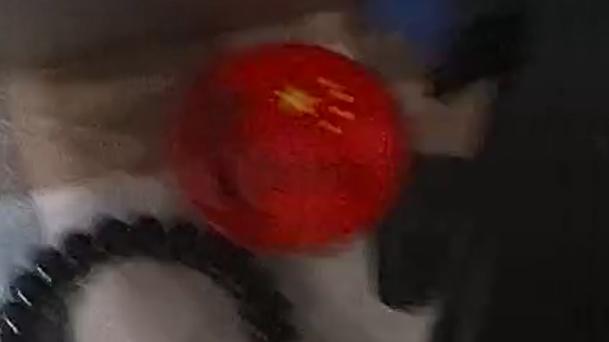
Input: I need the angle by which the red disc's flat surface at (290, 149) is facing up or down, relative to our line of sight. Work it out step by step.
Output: Normal (right, down, forward): [0.27, -0.07, -0.96]
Result: Up by 5°
